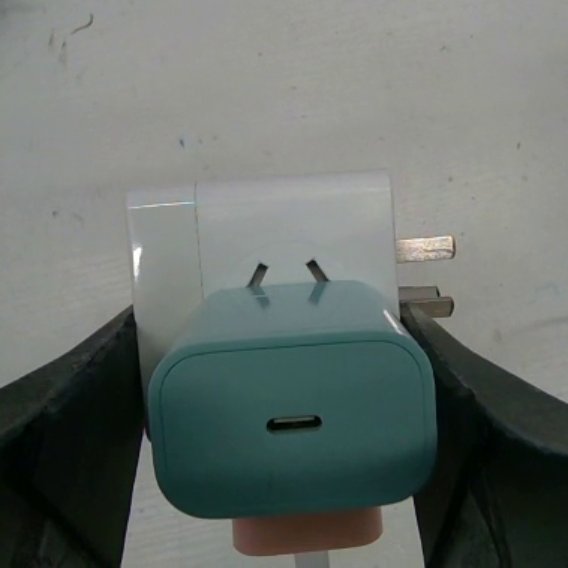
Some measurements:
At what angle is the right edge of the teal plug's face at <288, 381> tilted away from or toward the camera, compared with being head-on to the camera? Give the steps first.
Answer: Normal (right, down, forward): (-0.01, 0.14, -0.99)
Result: 0°
